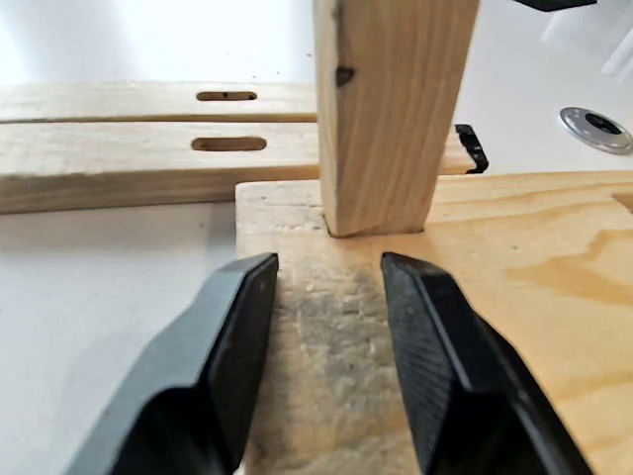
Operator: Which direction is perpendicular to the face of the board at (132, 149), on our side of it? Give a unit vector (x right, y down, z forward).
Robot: (0.09, -0.61, -0.79)
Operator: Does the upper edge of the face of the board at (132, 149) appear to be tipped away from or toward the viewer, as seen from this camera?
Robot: away
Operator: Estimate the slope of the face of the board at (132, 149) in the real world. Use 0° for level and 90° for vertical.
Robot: 0 degrees
